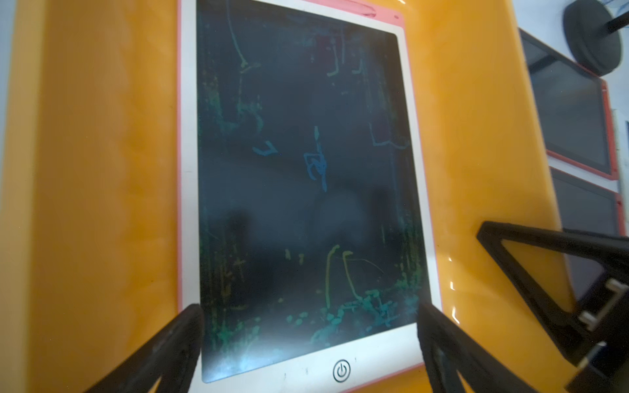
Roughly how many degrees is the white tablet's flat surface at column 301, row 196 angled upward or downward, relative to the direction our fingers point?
33° upward
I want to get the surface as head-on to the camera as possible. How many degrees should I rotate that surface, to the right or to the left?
turn it 15° to the left
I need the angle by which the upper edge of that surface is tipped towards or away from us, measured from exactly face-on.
5° away from us
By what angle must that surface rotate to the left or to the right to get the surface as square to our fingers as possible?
turn it 21° to the left
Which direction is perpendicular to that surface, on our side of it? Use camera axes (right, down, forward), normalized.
[0.32, -0.09, -0.94]
